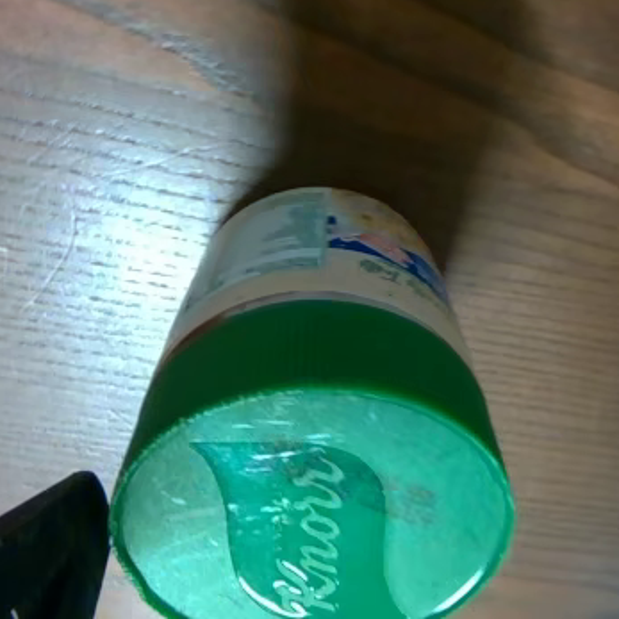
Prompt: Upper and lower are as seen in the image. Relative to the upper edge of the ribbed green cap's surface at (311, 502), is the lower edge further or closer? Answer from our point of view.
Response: Further

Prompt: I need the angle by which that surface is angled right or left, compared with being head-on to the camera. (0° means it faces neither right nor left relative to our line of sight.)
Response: 0°

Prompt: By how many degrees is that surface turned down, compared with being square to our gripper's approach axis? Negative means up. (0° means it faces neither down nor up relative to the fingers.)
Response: -5

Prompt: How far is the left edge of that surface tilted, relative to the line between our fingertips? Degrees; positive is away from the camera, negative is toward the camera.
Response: -6

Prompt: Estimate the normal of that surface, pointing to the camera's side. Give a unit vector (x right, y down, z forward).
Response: x=-0.02, y=0.36, z=-0.93

